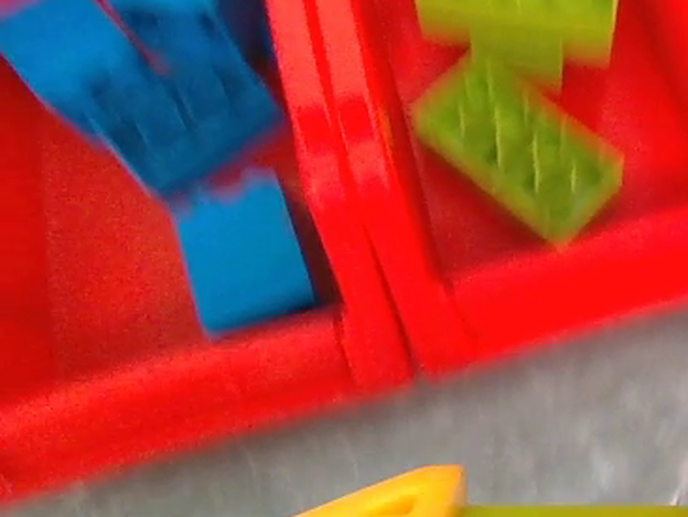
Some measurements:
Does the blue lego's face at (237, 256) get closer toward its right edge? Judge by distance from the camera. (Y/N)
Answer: Y
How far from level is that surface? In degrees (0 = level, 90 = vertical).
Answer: 3°
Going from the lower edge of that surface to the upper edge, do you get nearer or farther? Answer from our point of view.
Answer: Farther
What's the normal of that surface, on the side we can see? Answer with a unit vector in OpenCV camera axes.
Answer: x=-0.28, y=-0.29, z=-0.92
